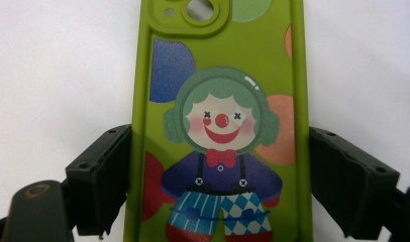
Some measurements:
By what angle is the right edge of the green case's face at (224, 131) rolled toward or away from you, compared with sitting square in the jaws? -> 1 degree toward me.
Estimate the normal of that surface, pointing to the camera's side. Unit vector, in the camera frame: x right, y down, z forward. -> [0.03, -0.16, -0.99]
